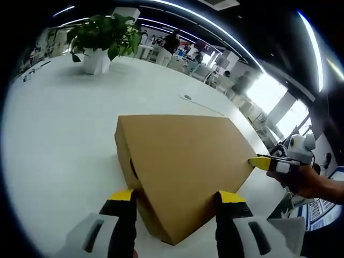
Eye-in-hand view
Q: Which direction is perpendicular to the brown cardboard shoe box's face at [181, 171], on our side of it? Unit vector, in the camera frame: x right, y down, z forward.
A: x=0.39, y=-0.67, z=-0.63
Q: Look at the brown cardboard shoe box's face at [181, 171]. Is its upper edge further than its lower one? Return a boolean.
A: true
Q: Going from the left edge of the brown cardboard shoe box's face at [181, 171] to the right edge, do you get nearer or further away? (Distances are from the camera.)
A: further away
